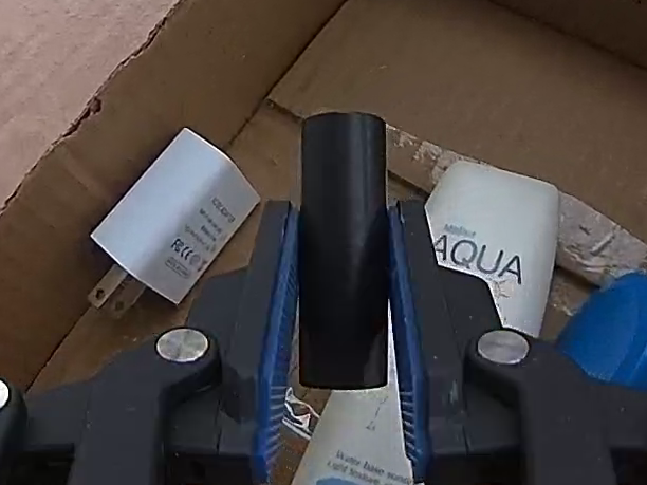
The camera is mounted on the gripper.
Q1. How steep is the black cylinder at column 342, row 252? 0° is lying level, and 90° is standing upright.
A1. 17°.

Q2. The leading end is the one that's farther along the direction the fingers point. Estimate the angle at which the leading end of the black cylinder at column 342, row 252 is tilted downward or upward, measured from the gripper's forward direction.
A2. 57° up.

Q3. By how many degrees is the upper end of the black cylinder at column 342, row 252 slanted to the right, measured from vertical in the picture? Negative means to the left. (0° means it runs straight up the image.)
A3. -1

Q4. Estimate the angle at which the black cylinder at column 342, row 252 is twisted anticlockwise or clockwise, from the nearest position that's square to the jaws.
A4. 1° anticlockwise.

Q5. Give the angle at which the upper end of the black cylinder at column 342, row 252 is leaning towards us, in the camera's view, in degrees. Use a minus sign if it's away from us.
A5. 0

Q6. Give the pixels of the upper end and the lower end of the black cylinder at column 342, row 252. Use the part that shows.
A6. column 340, row 112 and column 343, row 391

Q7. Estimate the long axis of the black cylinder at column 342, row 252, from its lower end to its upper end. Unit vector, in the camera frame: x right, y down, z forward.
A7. [-0.01, -1.00, 0.02]

